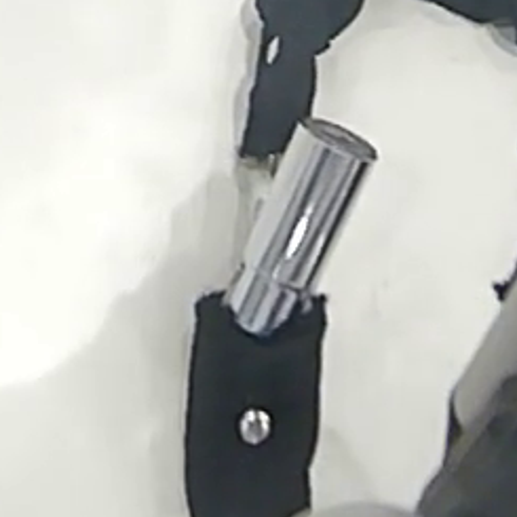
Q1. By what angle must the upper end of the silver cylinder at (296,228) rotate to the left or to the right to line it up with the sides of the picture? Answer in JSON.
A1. {"turn": "left", "degrees": 23}

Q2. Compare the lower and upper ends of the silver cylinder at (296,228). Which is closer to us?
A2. Upper.

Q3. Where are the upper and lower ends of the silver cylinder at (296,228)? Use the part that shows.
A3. (339,126) and (250,333)

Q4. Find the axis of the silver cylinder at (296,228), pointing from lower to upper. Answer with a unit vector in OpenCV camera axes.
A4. (0.39, -0.86, -0.34)

